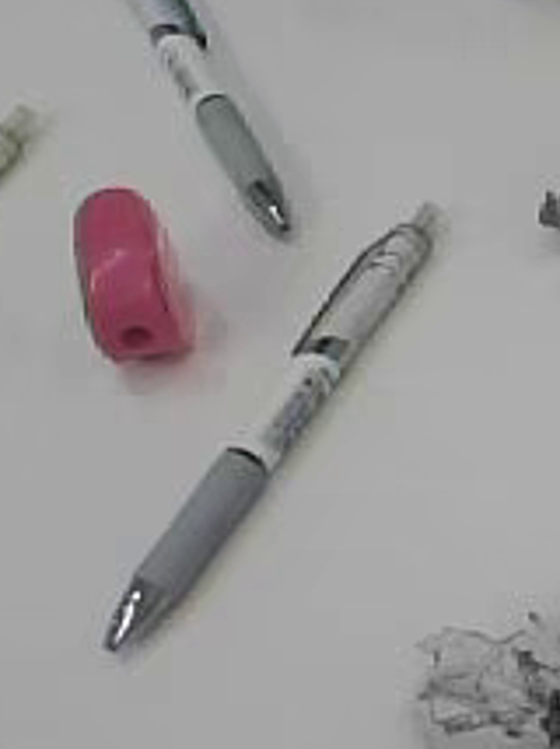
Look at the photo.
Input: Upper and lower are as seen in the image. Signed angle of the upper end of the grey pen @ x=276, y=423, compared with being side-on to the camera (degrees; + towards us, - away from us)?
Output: -28
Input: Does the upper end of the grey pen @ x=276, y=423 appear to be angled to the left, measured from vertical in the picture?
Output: no
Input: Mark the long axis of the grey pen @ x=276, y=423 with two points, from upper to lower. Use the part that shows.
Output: x=431, y=205 and x=113, y=652
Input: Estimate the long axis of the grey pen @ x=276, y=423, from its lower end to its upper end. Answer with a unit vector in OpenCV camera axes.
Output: (0.50, -0.72, 0.48)
